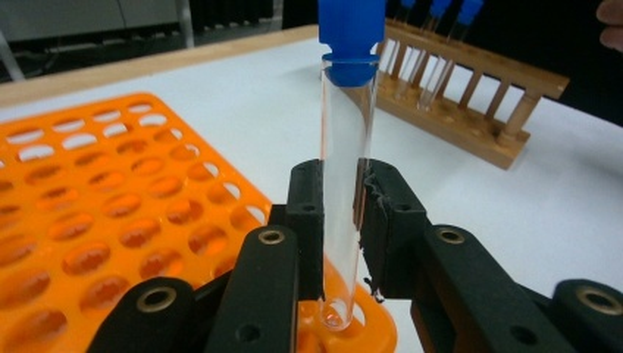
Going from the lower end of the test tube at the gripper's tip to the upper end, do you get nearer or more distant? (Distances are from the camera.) nearer
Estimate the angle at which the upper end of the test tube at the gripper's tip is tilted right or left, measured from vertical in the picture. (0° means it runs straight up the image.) right by 3°
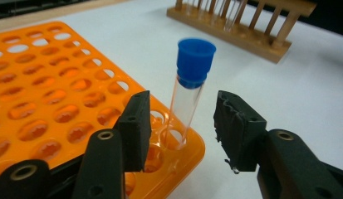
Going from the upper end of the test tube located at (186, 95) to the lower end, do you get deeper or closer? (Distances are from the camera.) deeper
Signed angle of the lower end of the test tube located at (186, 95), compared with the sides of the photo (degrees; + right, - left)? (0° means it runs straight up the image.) -14
